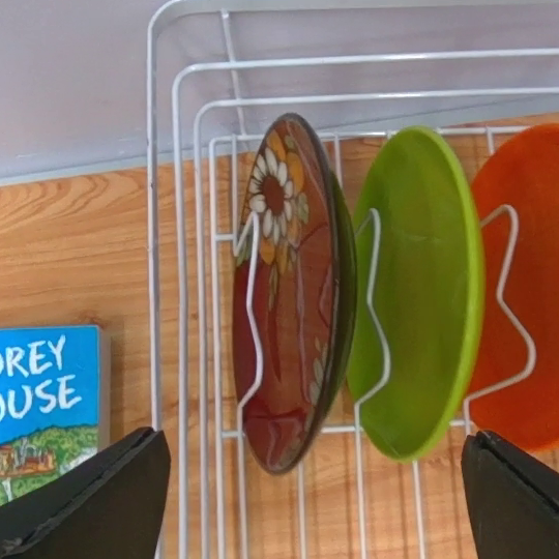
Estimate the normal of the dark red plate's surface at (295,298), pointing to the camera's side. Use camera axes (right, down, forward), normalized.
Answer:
x=-0.94, y=-0.06, z=-0.34
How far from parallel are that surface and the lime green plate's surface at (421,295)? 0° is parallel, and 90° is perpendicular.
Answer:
7 degrees
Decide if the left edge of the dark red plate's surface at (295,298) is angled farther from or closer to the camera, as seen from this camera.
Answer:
Farther from the camera
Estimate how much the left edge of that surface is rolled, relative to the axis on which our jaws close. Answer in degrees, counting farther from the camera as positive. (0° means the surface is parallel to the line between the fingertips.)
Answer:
66
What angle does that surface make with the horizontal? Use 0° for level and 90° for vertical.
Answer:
71 degrees
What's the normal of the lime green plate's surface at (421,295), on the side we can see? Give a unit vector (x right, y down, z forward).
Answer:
x=-0.97, y=-0.05, z=-0.23
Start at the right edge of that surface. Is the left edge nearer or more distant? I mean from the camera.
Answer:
More distant
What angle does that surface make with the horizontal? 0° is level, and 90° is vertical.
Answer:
78 degrees
